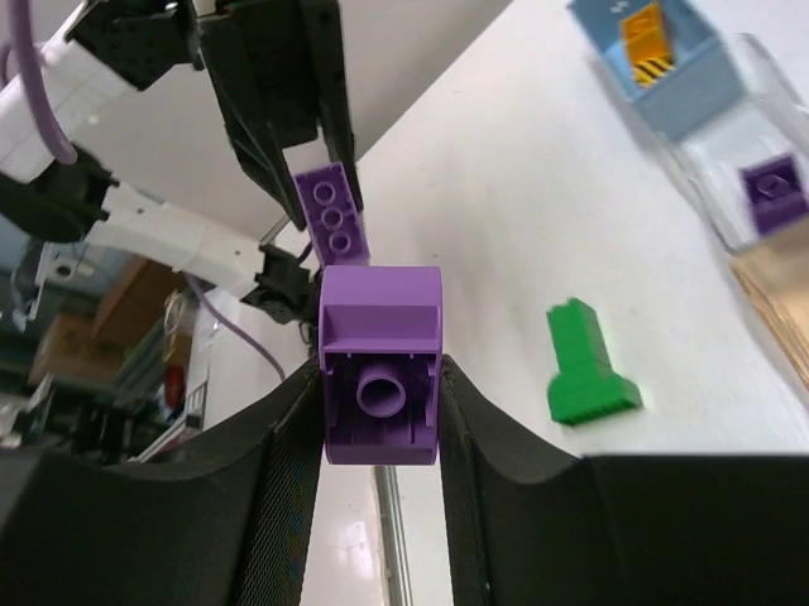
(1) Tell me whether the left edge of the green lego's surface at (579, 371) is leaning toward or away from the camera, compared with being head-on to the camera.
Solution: away
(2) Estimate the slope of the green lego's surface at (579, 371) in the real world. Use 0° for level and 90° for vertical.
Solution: 0 degrees
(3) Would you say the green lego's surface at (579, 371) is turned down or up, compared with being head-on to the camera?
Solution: up
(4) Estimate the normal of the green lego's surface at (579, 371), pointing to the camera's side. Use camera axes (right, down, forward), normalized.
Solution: x=-0.72, y=-0.34, z=-0.61
